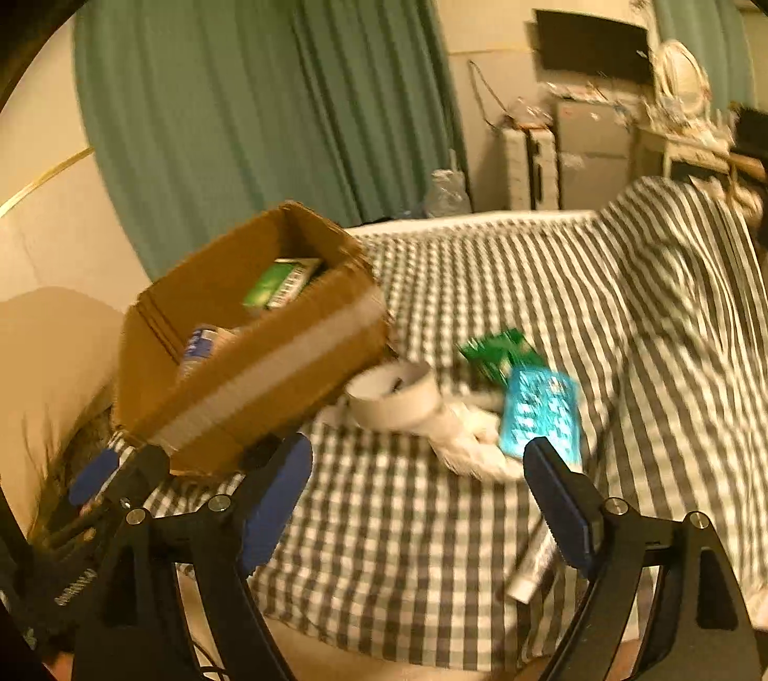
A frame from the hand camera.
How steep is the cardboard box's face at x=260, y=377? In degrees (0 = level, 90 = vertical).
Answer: 85 degrees
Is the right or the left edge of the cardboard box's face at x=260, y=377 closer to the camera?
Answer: left
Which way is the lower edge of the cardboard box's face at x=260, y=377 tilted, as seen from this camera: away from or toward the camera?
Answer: away
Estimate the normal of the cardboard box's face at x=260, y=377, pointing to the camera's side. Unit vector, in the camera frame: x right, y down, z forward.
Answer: x=0.57, y=0.50, z=-0.66
